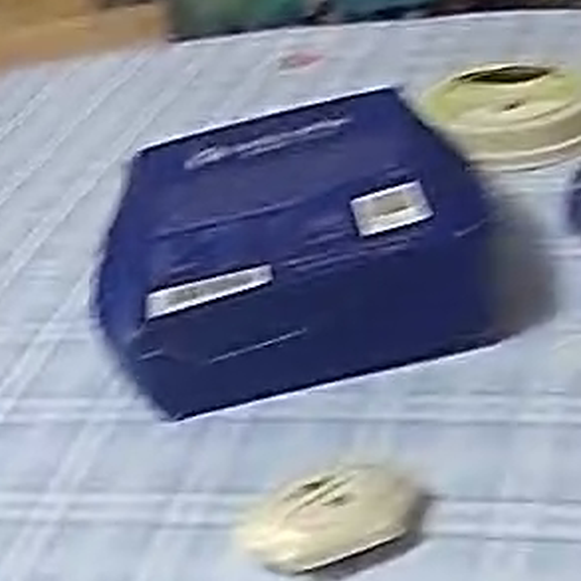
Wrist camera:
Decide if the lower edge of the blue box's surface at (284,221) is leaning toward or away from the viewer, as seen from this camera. toward
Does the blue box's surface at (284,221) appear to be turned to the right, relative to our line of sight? no
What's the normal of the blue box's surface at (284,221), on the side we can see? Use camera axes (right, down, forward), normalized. (-0.21, -0.84, -0.51)
